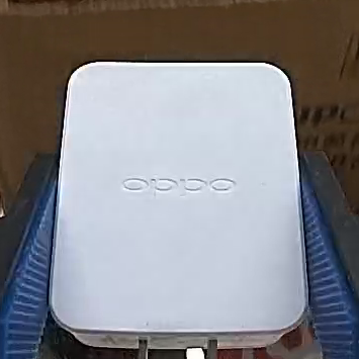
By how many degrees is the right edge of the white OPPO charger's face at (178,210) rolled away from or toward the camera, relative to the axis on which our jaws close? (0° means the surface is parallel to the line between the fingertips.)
Away by 1 degree
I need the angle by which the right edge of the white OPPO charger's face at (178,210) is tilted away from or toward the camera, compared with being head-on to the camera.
Away by 2 degrees
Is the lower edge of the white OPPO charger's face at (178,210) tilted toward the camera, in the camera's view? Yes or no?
Yes
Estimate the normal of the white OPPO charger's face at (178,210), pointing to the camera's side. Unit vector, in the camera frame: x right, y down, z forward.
(0.04, -0.30, -0.95)
